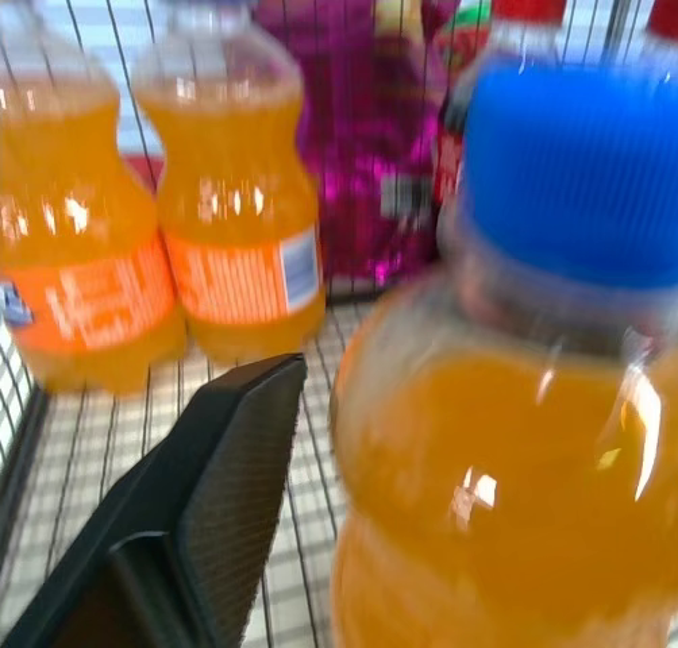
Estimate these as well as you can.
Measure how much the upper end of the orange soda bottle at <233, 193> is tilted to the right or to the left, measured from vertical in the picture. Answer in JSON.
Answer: {"direction": "left", "degrees": 10}
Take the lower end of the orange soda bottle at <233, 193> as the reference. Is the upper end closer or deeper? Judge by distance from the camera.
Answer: Closer
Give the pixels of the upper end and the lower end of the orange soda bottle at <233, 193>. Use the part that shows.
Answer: <200, 0> and <262, 357>
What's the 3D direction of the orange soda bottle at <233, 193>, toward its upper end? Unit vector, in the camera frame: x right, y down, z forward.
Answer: [-0.09, -0.90, -0.42]
